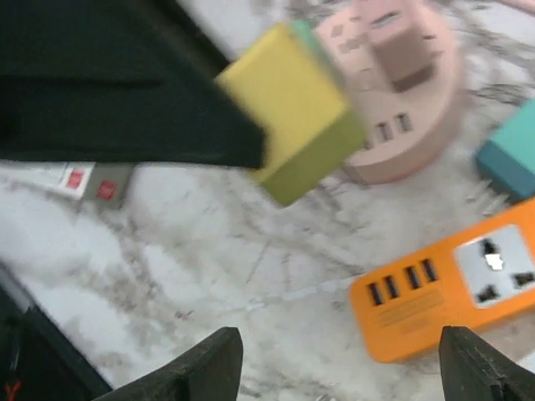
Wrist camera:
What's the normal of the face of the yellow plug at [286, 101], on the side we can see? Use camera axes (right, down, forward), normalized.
(-0.06, 0.30, -0.95)

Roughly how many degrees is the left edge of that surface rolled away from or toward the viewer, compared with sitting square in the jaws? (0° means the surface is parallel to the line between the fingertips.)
6 degrees toward the viewer

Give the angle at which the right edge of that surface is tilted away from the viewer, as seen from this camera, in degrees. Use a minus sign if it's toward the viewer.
-1

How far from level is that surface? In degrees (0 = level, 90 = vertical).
45 degrees

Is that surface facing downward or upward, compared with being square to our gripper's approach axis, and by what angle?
24 degrees upward

